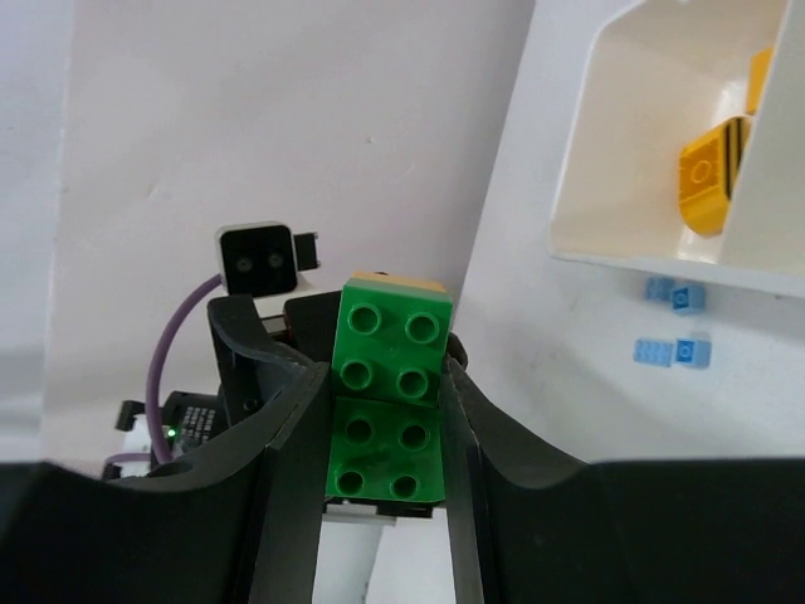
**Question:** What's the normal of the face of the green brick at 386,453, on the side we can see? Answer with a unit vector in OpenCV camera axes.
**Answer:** (0.09, 0.10, -0.99)

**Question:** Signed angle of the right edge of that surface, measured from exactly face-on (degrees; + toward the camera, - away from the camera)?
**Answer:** -4

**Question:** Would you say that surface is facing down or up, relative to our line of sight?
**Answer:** Down

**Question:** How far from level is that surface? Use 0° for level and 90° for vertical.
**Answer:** 83 degrees

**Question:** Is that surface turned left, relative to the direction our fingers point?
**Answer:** No

